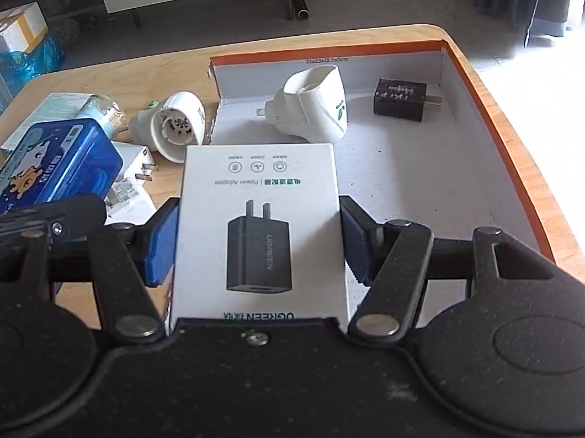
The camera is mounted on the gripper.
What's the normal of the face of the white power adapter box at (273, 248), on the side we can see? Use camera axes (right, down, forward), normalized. [0.03, -0.51, -0.86]
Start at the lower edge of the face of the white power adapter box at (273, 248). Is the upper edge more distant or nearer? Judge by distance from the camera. More distant.
